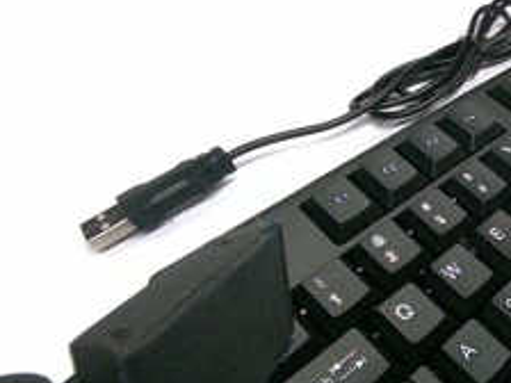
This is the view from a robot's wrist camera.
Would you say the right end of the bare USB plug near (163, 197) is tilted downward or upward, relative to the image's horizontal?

Up.

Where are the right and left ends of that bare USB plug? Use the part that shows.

(229, 158) and (88, 241)

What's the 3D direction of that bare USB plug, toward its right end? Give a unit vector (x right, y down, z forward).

[0.81, -0.57, 0.16]

